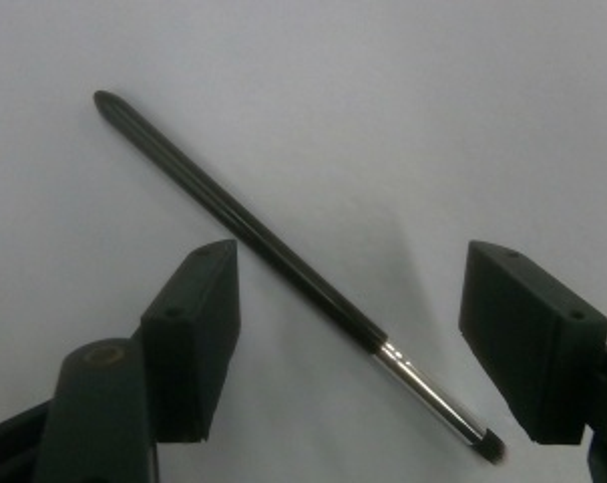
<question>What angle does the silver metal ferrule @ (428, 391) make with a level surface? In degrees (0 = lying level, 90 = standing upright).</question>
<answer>3 deg</answer>
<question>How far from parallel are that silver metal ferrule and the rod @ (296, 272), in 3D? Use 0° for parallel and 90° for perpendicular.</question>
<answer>4 deg</answer>
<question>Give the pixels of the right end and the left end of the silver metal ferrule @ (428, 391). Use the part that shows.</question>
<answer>(480, 440) and (380, 348)</answer>
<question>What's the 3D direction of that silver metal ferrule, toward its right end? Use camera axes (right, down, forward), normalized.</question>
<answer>x=0.73, y=0.68, z=0.05</answer>
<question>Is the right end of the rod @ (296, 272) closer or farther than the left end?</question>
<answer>Farther</answer>
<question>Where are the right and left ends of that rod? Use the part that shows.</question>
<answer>(502, 457) and (96, 92)</answer>
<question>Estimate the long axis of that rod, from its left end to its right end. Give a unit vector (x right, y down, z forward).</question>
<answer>x=0.73, y=0.67, z=0.12</answer>
